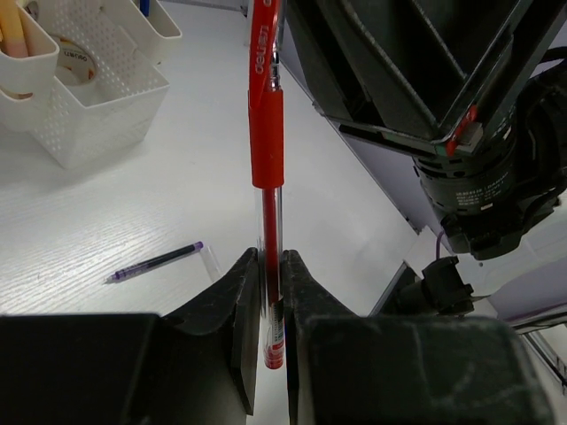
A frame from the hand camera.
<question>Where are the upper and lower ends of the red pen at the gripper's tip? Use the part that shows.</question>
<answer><262, 0> and <274, 368></answer>
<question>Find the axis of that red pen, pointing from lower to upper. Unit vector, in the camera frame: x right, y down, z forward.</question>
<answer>[-0.01, -0.89, -0.46]</answer>
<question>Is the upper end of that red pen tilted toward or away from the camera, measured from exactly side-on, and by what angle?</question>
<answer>toward by 31 degrees</answer>
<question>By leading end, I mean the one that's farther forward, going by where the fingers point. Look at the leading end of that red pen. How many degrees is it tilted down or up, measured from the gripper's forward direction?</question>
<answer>up by 67 degrees</answer>
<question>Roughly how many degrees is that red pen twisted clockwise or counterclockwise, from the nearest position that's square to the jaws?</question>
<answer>0 degrees</answer>
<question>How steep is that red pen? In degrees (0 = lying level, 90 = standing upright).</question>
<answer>48 degrees</answer>
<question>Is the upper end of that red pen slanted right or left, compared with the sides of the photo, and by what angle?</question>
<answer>left by 2 degrees</answer>
